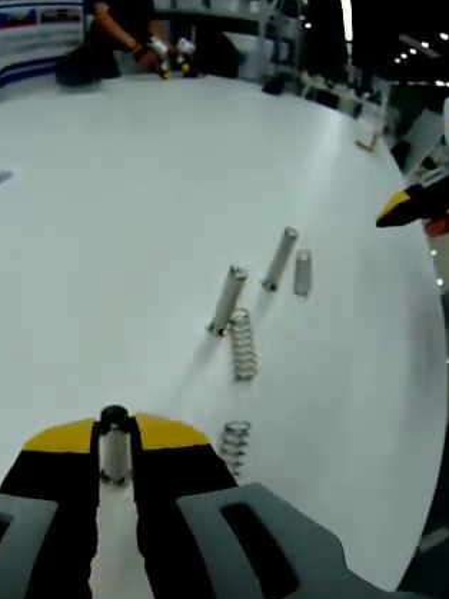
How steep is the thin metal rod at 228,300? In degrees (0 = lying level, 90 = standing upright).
89 degrees
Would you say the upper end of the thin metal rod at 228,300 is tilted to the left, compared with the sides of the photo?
no
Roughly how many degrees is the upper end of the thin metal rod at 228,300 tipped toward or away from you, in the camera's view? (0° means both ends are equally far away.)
46 degrees toward me
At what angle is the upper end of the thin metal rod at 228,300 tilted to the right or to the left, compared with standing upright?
1 degree to the left
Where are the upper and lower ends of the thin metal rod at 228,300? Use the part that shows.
239,266 and 215,333
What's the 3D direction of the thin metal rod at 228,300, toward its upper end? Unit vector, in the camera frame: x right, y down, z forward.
x=0.23, y=-0.66, z=-0.71
